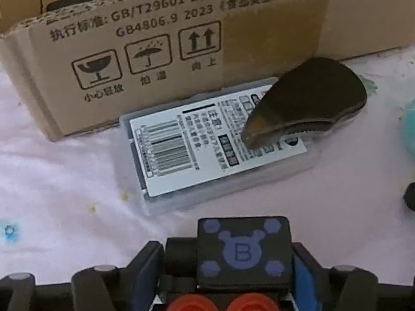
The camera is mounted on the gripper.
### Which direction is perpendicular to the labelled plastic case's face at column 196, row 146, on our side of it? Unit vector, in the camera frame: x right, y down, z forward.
[-0.01, -0.50, -0.86]

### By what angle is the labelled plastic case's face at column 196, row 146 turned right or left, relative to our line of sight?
Left by 2°.

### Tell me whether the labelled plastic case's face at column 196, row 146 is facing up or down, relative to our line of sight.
Up.

